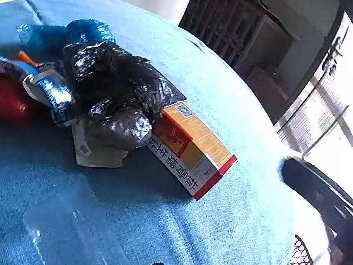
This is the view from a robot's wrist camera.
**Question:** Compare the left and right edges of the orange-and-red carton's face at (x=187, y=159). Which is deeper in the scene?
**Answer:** Left.

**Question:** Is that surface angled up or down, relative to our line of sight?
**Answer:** Down.

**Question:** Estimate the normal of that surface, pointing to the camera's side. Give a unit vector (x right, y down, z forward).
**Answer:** x=-0.46, y=0.32, z=-0.83

